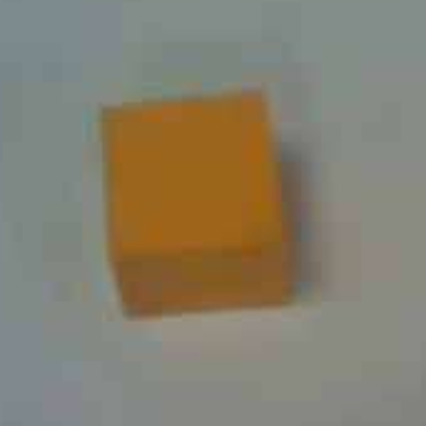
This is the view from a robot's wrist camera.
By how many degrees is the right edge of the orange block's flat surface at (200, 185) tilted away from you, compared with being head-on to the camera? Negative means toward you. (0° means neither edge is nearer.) -5
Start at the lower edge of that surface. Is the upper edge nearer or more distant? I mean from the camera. more distant
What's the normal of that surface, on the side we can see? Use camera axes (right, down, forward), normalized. (-0.07, -0.43, -0.90)
